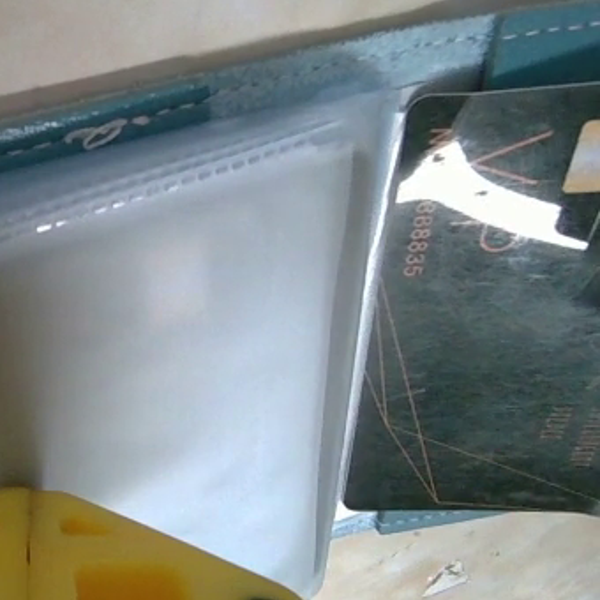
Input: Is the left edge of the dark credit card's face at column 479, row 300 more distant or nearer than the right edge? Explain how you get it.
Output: Normal (right, down, forward): x=0.29, y=0.54, z=-0.79
Result: nearer
